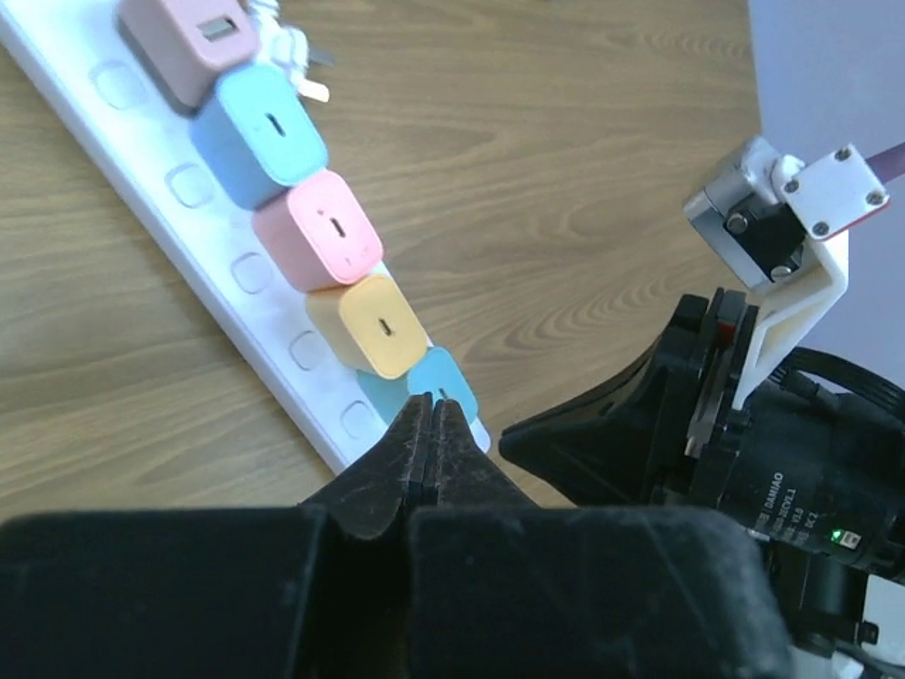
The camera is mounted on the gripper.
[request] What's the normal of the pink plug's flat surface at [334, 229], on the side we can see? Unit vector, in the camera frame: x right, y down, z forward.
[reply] (0.62, -0.02, -0.79)
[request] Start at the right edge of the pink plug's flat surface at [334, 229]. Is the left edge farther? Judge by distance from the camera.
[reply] No
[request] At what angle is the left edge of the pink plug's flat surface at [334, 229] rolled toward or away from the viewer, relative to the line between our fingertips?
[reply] Toward by 39°
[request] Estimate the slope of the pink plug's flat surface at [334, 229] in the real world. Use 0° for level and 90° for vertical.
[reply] 1°
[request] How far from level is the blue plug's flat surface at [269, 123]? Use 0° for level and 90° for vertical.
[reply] 1°
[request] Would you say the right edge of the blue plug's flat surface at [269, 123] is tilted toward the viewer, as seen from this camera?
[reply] No
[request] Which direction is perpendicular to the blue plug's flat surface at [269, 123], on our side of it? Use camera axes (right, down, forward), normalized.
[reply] (0.60, -0.03, -0.80)
